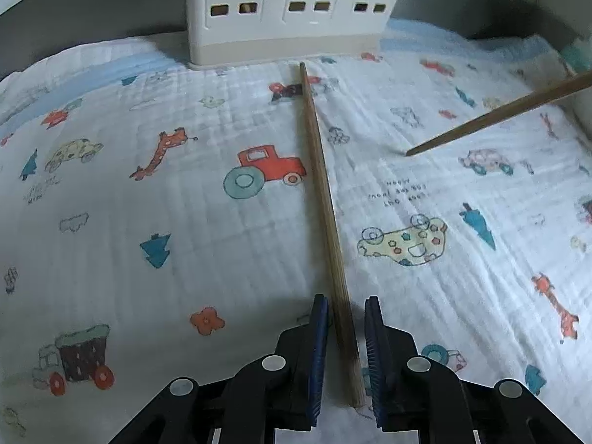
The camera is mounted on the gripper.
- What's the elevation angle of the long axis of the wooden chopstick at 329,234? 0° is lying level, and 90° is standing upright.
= 1°
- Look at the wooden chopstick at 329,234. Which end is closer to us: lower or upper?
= lower
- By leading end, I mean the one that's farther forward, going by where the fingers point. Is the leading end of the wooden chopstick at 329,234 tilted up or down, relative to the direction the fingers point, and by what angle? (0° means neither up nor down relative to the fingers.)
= up by 46°
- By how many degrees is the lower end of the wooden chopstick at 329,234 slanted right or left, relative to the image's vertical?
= right by 9°
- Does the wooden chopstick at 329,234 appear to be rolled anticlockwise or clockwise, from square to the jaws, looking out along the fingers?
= anticlockwise
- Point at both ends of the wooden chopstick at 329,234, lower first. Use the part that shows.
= 360,406 and 303,62
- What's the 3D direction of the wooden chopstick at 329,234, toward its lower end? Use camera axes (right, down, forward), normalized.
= [0.09, 0.85, -0.51]
